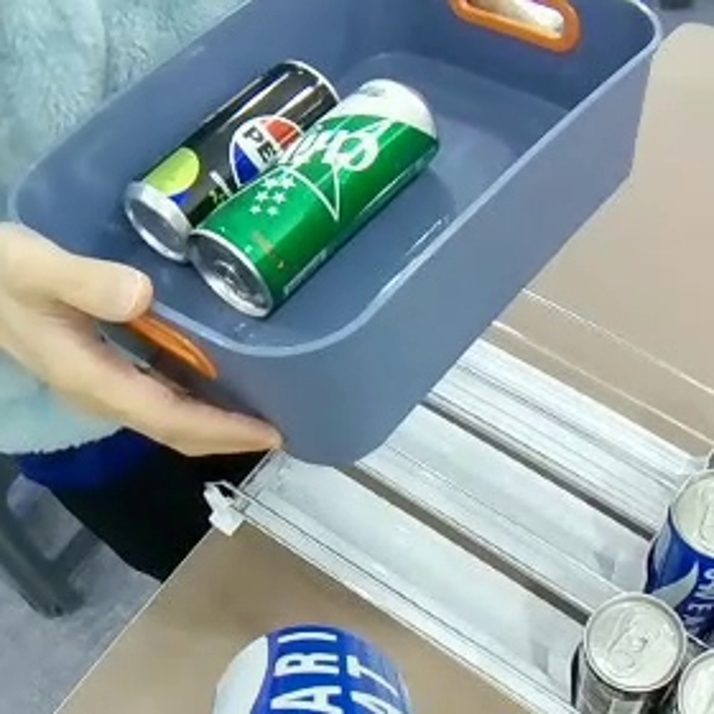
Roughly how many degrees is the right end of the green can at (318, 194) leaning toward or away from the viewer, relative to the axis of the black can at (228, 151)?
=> away by 4 degrees
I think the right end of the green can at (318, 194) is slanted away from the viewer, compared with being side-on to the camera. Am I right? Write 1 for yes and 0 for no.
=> 1
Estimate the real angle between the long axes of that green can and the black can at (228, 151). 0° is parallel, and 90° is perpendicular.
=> 4 degrees
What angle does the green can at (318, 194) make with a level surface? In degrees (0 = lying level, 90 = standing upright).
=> 1 degree
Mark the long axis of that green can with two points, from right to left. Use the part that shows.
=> (423, 99) and (217, 293)
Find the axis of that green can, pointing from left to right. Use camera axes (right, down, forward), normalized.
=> x=0.62, y=-0.69, z=0.37
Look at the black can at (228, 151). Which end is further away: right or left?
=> right
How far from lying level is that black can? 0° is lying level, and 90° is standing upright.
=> 4 degrees
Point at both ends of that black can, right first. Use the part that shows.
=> (319, 71) and (140, 234)
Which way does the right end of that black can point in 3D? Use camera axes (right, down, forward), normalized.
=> x=0.64, y=-0.70, z=0.32
